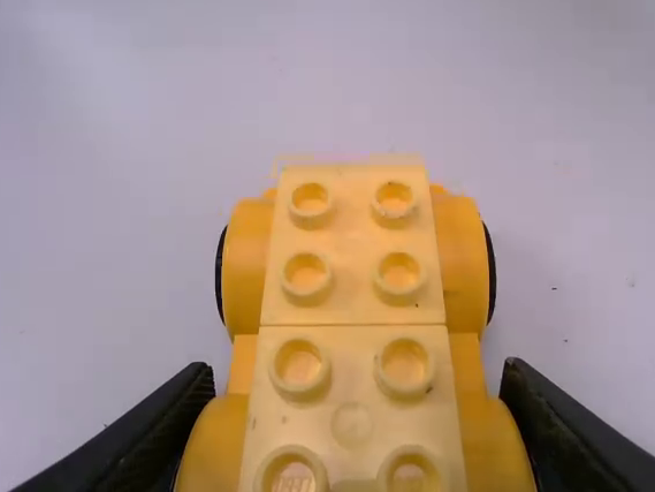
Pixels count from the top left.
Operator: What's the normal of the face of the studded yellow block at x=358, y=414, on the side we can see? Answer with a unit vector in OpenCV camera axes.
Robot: [-0.08, -0.53, -0.85]
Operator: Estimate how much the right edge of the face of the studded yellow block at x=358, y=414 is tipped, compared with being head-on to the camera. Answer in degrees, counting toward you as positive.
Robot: 2
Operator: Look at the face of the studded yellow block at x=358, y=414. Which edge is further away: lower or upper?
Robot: upper
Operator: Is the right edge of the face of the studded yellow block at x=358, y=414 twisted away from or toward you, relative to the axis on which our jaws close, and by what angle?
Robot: 1° toward
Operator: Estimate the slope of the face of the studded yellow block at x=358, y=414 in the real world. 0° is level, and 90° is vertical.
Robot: 2°
